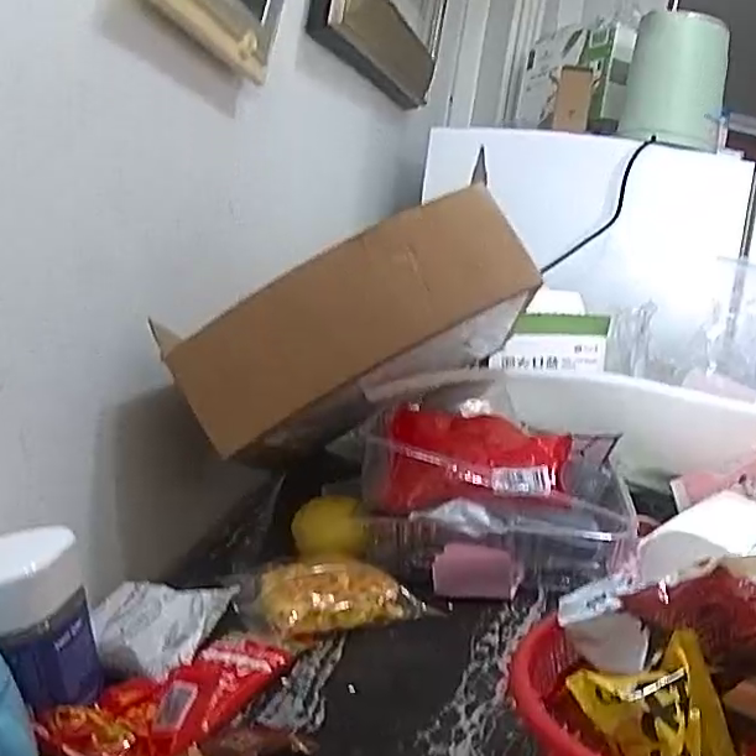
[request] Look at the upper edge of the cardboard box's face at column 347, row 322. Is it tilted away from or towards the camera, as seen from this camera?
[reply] away
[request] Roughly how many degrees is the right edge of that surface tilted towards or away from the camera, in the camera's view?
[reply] towards by 2 degrees
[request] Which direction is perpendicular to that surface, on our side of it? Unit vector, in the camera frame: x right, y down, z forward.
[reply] [0.00, -0.10, -1.00]
